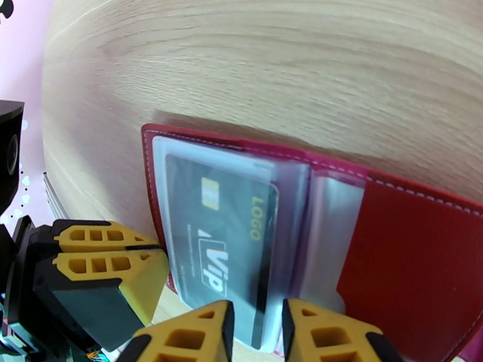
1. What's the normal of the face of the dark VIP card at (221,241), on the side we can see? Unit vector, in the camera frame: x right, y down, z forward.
(-0.60, 0.25, -0.76)
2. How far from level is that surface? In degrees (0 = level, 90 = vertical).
0°
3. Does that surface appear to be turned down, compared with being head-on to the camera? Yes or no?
Yes
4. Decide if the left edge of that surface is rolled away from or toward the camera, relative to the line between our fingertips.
Away
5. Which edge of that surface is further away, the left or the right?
Left
